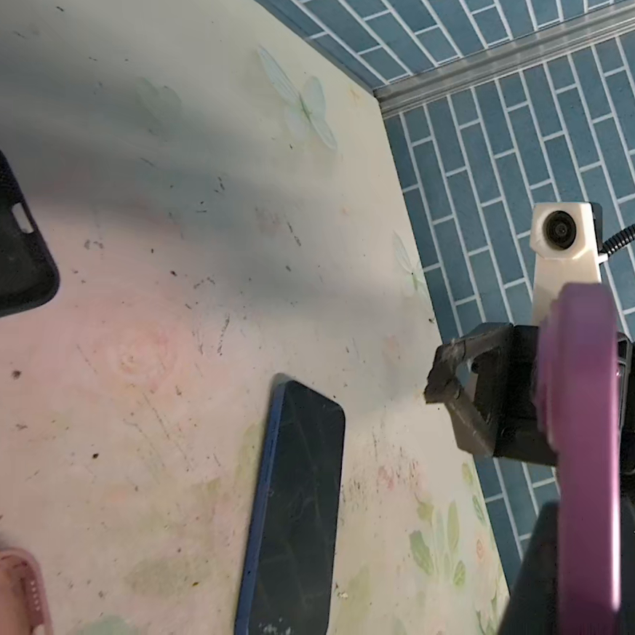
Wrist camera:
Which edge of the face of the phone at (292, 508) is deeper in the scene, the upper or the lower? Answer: upper
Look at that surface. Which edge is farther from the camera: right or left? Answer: right
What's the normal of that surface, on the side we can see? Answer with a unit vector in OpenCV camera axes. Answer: [0.80, -0.26, -0.53]
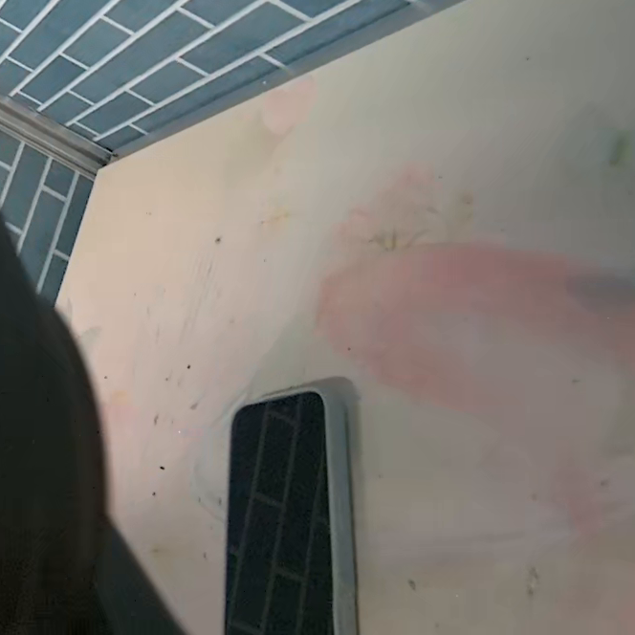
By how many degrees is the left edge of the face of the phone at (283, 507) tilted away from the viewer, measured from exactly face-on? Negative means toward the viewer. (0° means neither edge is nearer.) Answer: 48
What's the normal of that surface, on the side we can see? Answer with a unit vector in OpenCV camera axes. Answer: [-0.70, -0.36, -0.62]
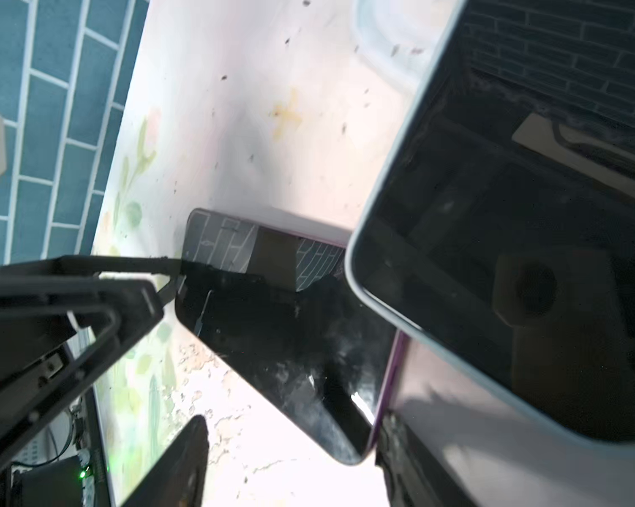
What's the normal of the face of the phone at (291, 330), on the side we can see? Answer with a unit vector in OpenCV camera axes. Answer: [-0.61, -0.09, -0.79]
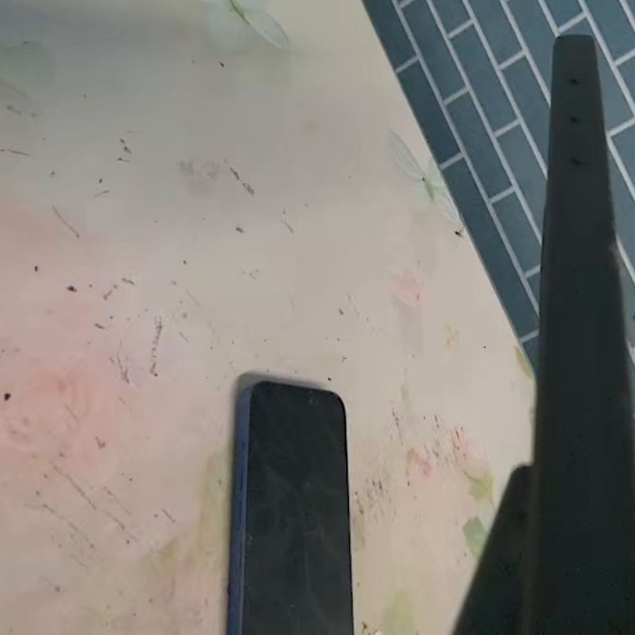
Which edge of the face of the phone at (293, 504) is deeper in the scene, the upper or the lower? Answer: upper
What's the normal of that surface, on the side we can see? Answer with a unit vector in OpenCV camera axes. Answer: [0.69, -0.32, -0.65]
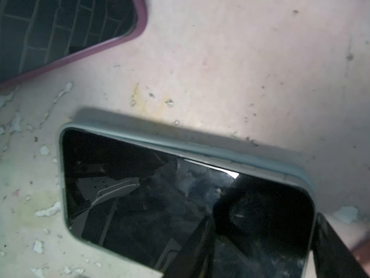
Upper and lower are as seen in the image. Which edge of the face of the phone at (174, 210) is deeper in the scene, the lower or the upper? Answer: lower
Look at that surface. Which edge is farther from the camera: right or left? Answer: left
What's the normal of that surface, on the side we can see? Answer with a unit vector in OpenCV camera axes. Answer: [-0.52, 0.24, -0.82]
